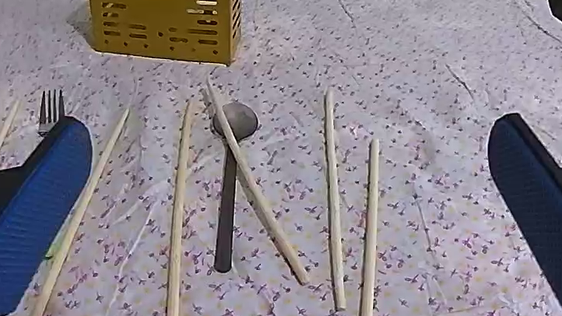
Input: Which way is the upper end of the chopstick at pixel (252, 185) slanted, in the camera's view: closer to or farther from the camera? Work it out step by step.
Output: Ends: upper (205, 82); lower (303, 285)
Axis, lower to upper (right, down, forward): x=-0.37, y=-0.65, z=0.66
Result: farther
